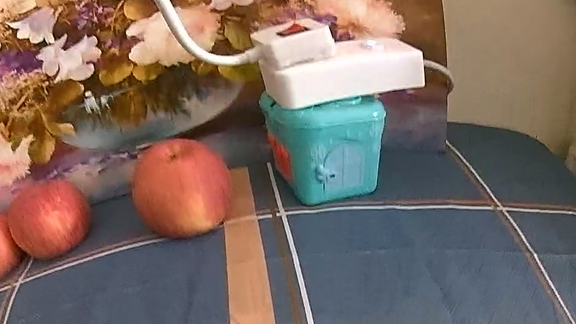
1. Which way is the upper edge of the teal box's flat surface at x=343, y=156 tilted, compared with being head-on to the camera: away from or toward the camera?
toward the camera
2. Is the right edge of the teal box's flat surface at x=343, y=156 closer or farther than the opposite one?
farther
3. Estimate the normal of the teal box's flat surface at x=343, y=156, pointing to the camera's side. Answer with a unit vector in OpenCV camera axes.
x=0.36, y=0.50, z=-0.79
